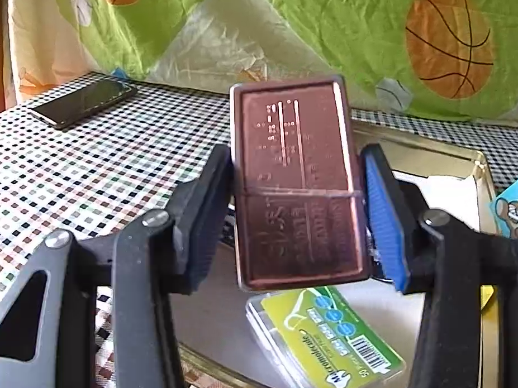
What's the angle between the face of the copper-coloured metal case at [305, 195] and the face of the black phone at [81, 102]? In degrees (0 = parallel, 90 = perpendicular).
47°.
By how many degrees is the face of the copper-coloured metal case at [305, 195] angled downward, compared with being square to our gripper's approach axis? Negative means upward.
-43
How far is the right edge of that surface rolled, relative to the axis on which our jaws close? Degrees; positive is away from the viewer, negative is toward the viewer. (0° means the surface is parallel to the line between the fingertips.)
-2
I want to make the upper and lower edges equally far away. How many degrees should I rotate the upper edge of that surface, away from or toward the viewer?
Turn it 6° toward the viewer.
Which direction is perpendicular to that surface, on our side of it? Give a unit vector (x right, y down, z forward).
(-0.12, -0.11, -0.99)
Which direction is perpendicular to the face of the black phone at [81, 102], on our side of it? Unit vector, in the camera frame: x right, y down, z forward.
(0.05, -0.79, -0.61)
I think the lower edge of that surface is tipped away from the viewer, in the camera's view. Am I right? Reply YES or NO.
NO
